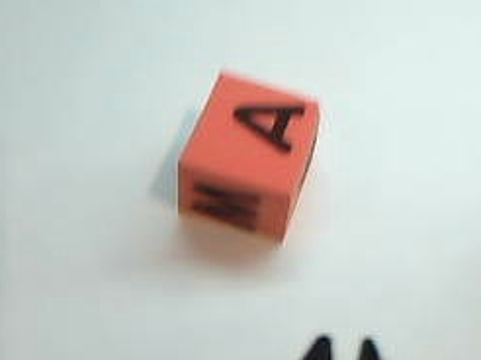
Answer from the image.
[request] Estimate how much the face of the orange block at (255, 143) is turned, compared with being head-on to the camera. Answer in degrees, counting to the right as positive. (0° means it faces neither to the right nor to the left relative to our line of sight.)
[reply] 3
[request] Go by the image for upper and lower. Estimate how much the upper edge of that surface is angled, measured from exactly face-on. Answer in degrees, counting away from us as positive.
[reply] 29
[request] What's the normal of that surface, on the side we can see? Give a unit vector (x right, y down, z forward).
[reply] [0.03, -0.44, -0.90]
